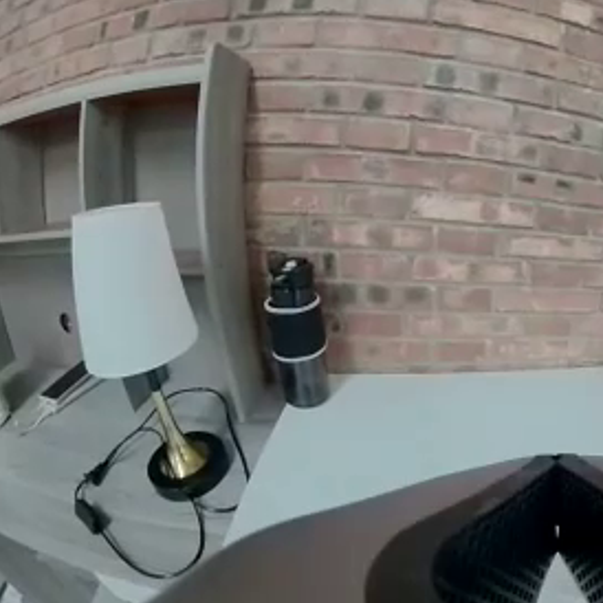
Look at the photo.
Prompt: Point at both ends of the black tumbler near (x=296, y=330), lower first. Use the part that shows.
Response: (x=308, y=407) and (x=291, y=253)

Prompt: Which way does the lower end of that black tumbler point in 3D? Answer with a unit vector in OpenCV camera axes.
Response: x=0.07, y=0.95, z=0.31

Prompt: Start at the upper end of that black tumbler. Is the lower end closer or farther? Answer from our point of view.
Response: farther

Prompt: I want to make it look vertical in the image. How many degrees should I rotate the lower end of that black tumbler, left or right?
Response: turn it 6 degrees left

